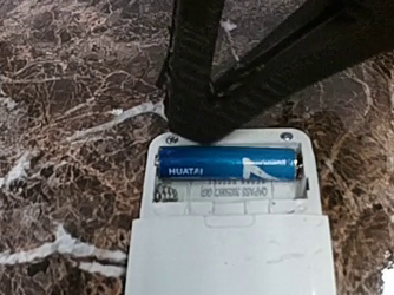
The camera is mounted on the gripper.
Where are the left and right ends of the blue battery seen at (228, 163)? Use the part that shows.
(157, 164) and (299, 165)

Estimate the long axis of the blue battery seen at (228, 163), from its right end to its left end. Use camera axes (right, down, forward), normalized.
[-0.99, 0.01, 0.14]

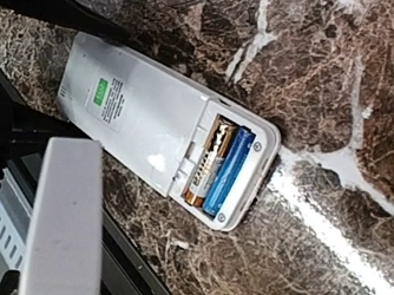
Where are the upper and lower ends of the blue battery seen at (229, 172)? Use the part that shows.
(248, 129) and (207, 213)

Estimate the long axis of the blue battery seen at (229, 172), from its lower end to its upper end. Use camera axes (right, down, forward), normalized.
[0.40, -0.88, -0.25]

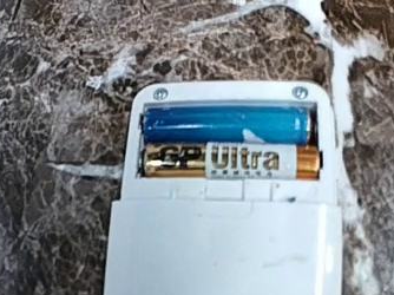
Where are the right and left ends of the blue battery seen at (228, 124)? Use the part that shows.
(313, 126) and (143, 127)

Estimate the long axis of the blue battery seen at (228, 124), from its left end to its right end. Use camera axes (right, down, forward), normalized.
[0.98, -0.01, -0.21]

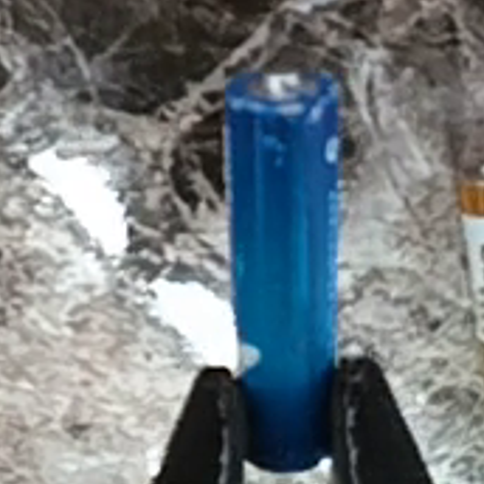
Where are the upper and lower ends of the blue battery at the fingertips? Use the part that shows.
(280, 73) and (287, 471)

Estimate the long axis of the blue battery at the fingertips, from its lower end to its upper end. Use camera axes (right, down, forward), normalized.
[-0.03, -0.89, -0.46]

